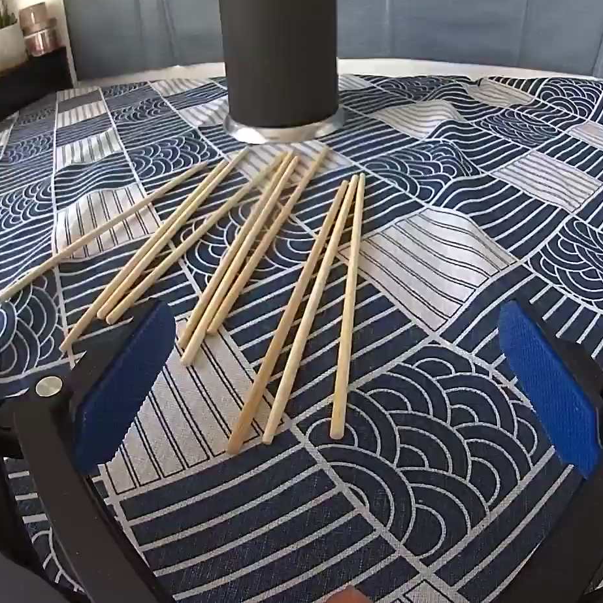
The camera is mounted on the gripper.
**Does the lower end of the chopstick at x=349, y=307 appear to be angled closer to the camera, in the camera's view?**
Yep.

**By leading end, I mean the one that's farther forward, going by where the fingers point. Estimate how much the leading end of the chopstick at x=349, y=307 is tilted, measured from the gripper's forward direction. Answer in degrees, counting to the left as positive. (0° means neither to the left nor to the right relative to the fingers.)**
-6

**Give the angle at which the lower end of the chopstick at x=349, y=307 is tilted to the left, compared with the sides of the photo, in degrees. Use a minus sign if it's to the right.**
6

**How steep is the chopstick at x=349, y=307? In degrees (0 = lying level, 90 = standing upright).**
1°.

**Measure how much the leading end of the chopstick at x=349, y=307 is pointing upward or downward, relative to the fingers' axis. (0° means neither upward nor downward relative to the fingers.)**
Upward by 17°.

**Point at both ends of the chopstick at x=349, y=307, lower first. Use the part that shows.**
x=335, y=439 and x=361, y=173

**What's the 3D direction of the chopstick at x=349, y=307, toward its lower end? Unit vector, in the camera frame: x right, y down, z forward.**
x=-0.16, y=0.74, z=-0.66

